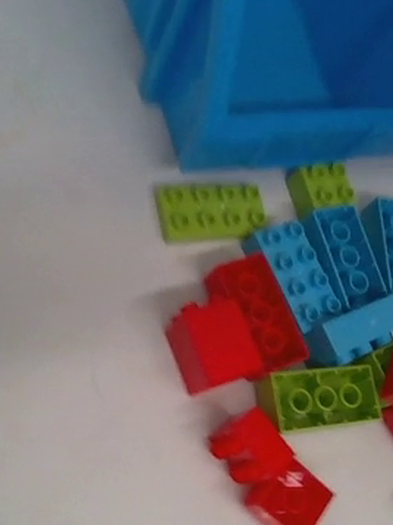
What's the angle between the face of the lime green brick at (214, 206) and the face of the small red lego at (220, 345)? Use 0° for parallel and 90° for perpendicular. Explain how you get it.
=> Normal (right, down, forward): [0.36, -0.35, -0.87]
Other normal: [0.30, -0.39, -0.87]
Result: 4 deg
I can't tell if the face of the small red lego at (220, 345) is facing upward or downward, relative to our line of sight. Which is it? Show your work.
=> Normal (right, down, forward): [0.30, -0.39, -0.87]
Result: upward
